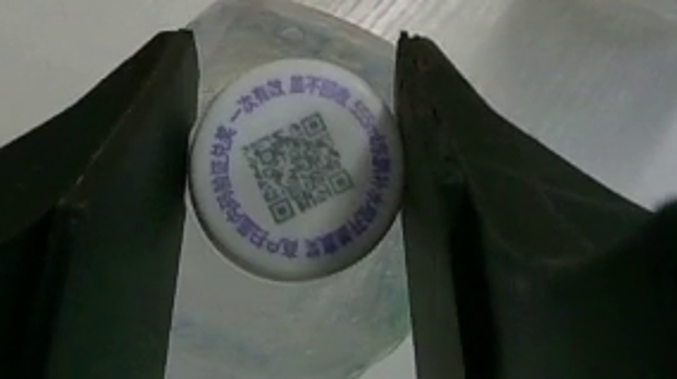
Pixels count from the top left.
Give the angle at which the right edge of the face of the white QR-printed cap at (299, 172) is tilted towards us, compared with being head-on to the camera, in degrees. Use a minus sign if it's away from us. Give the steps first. Normal (right, down, forward): x=0.11, y=-0.11, z=-0.99
Result: -4
